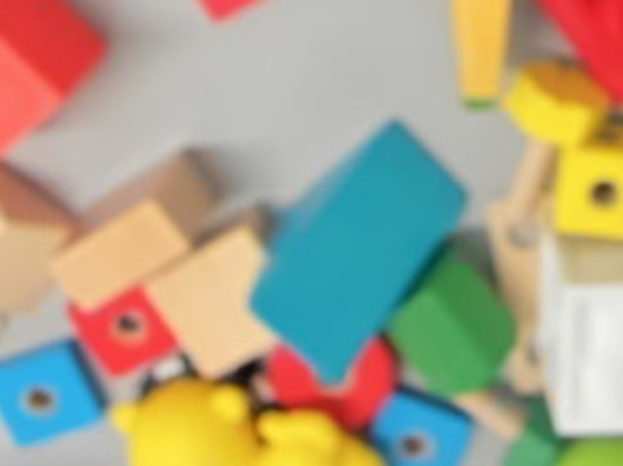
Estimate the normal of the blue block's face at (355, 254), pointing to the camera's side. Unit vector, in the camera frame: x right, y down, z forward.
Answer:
[0.38, -0.14, -0.91]
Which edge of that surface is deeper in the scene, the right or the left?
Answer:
Right.
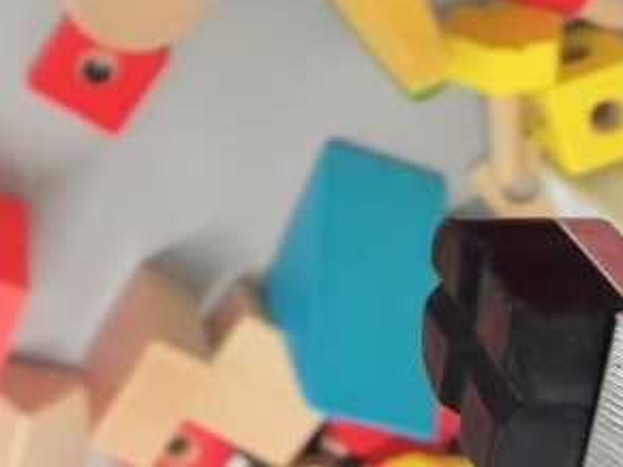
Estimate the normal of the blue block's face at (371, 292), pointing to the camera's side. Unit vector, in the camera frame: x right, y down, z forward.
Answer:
[0.39, -0.26, -0.88]
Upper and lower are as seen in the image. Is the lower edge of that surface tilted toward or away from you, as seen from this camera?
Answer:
Toward.
